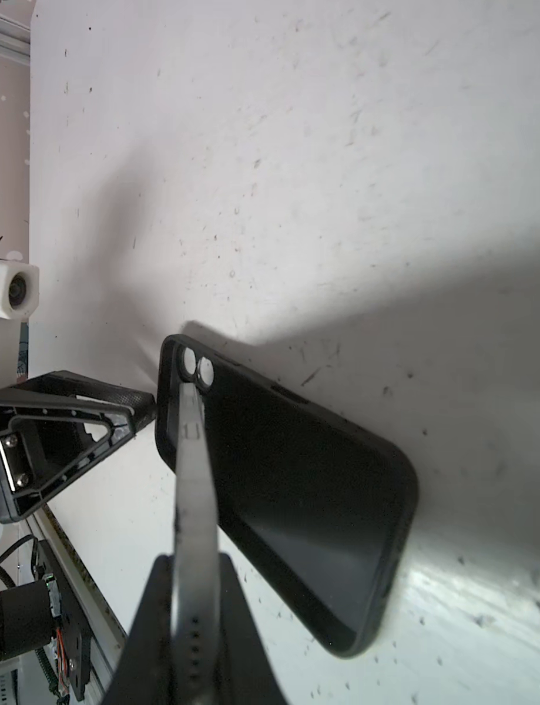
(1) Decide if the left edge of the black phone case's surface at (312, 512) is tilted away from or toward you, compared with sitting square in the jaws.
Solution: Away
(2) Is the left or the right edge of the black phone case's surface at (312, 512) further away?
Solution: Left
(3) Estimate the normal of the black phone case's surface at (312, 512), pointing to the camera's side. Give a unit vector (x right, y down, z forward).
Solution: [-0.72, 0.05, -0.69]
